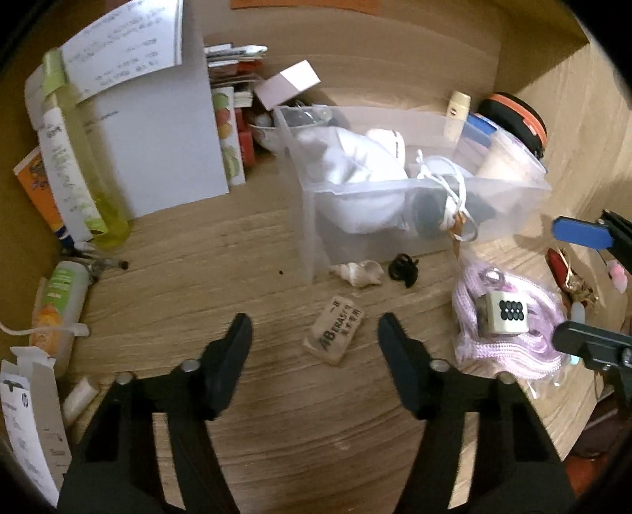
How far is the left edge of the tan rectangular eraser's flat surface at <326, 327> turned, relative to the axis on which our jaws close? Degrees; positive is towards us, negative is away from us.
2

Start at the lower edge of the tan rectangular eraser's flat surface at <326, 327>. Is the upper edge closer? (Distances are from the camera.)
No

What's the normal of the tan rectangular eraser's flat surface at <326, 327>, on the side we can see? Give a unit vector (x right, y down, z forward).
(0.04, -0.66, -0.75)

